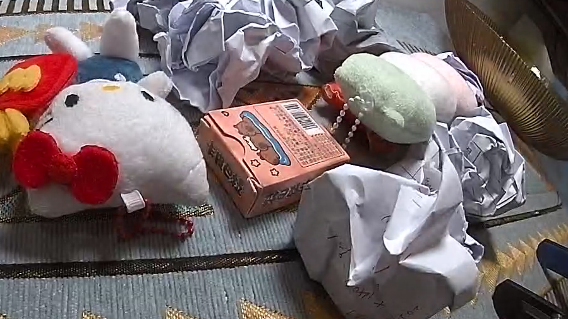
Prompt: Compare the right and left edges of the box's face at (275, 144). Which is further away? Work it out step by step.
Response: Normal (right, down, forward): x=0.39, y=-0.66, z=-0.65
Result: Right.

